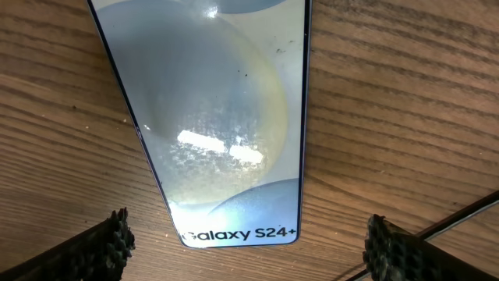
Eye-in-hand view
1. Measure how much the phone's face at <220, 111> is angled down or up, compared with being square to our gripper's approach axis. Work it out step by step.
Normal (right, down, forward): x=0.00, y=0.55, z=-0.83
Fingers: x=0.01, y=-0.44, z=0.90
Result: down by 8°
